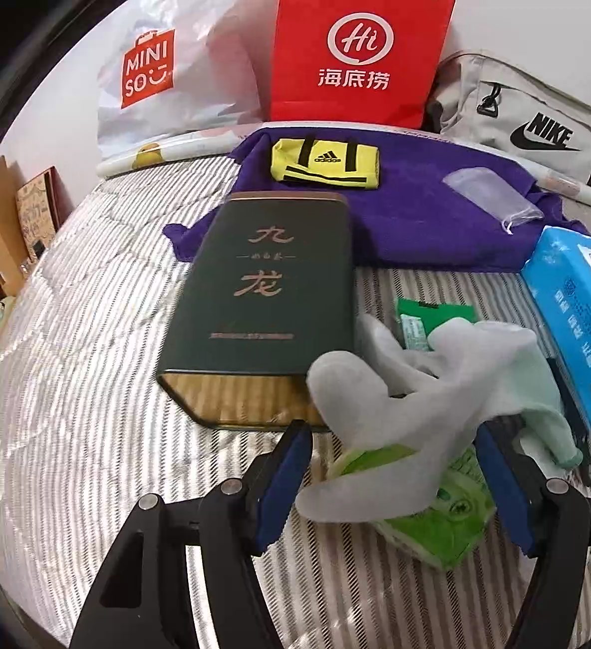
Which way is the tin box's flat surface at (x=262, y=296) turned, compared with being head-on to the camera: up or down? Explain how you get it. Normal (right, down, forward): (-0.05, -0.59, -0.80)
Result: Up
